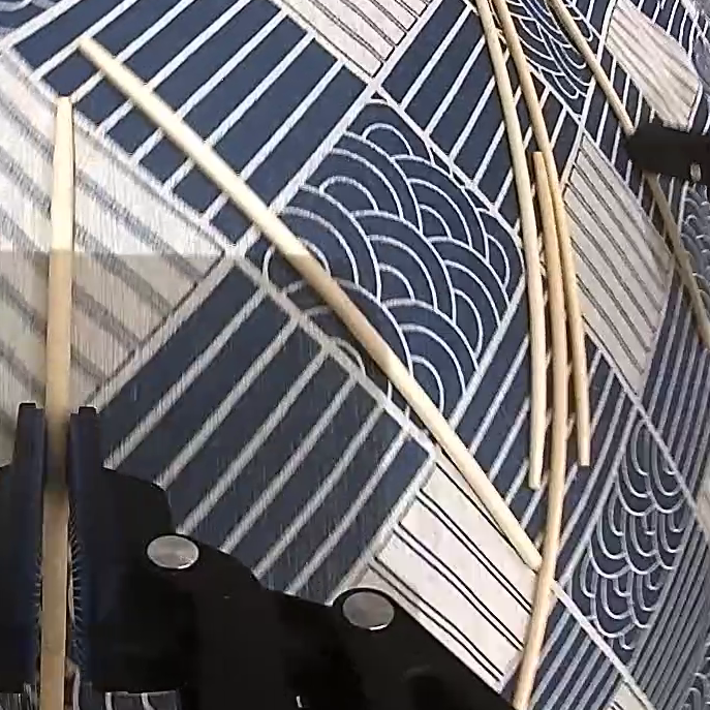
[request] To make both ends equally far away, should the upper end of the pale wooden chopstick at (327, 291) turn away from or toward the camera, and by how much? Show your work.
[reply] Ends: upper (80, 38); lower (538, 567)
Axis, lower to upper (right, down, forward): x=-0.64, y=-0.72, z=-0.27
Result: turn it away from the camera by 14 degrees
